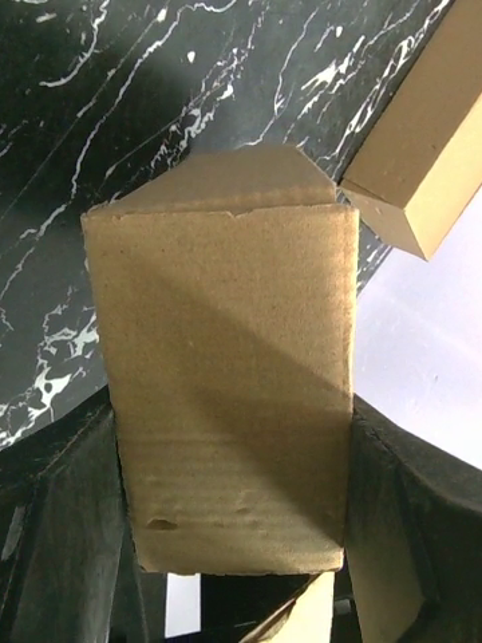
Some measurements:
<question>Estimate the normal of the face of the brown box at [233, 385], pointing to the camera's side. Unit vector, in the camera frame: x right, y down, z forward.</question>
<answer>x=0.00, y=0.34, z=-0.94</answer>
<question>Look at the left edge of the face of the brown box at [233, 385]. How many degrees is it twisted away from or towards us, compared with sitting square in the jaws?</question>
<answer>0°</answer>
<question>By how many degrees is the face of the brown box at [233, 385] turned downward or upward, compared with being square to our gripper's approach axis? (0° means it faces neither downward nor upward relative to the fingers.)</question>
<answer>upward by 30°</answer>
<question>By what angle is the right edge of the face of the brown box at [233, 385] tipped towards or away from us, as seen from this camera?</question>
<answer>towards us by 1°</answer>
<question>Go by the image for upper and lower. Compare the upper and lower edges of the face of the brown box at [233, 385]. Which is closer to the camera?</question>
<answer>the upper edge</answer>
